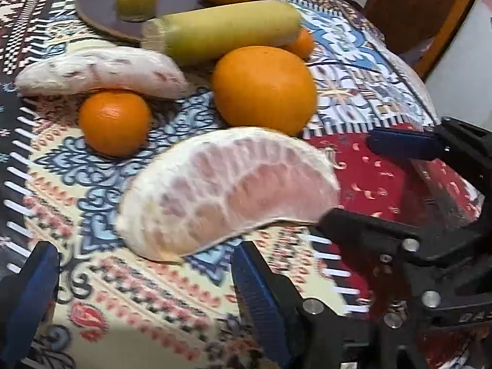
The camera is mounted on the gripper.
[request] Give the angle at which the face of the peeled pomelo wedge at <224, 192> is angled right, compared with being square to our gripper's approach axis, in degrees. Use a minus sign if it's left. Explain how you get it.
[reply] Normal (right, down, forward): [0.42, -0.22, -0.88]
Fingers: [-0.32, -0.31, 0.90]
Result: 7
